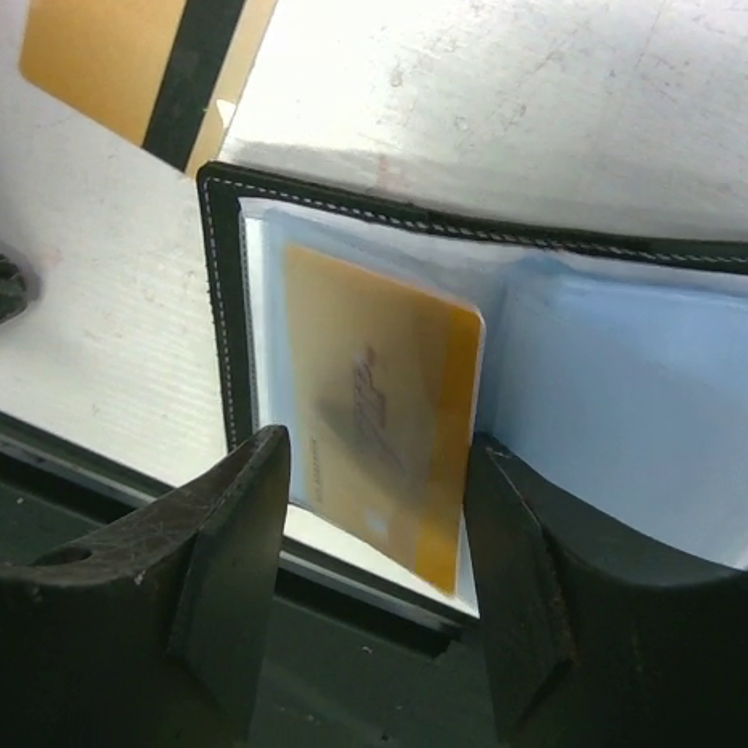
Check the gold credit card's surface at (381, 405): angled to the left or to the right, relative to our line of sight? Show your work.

Normal (right, down, forward): (-0.62, 0.40, -0.68)
Result: left

